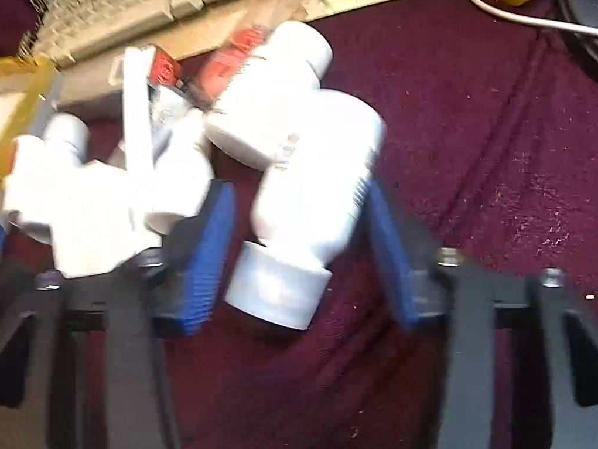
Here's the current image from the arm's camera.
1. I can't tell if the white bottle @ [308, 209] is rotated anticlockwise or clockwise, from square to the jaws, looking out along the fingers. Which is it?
clockwise
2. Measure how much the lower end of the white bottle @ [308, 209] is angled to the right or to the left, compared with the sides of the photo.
left by 22°
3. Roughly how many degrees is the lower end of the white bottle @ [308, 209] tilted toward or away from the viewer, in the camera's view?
toward by 6°
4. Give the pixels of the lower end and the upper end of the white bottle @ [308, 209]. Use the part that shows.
[261, 319] and [352, 96]
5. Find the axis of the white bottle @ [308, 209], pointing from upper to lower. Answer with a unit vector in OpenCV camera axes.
(-0.38, 0.92, -0.04)
